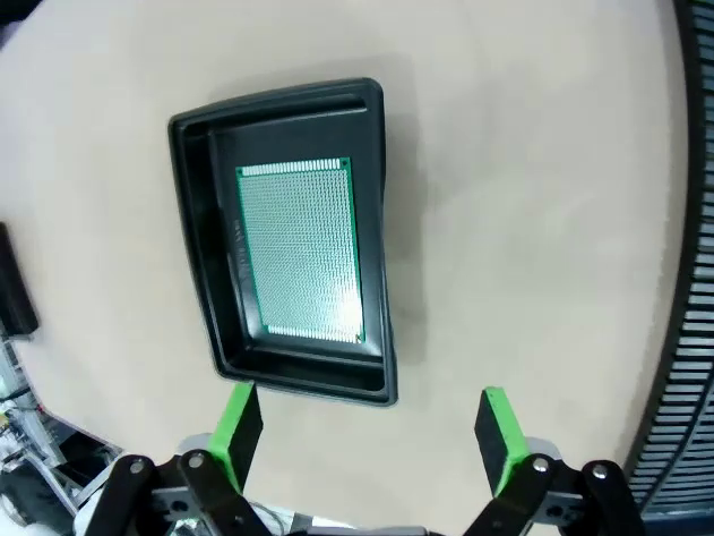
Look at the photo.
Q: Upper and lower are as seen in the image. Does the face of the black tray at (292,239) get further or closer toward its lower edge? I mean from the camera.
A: Further
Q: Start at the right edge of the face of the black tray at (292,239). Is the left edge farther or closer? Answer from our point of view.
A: Farther
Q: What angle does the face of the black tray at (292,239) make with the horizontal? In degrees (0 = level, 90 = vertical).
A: 1 degree
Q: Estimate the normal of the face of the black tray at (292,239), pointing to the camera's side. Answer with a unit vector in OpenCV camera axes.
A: (-0.32, 0.34, -0.88)
